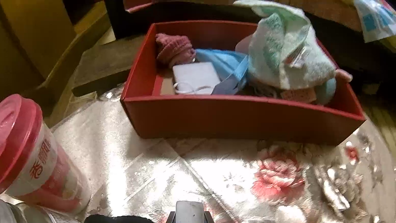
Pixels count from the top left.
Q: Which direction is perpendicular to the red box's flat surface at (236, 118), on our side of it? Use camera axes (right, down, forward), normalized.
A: [-0.01, 0.77, -0.64]
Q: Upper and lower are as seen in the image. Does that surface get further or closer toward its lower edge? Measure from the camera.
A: further
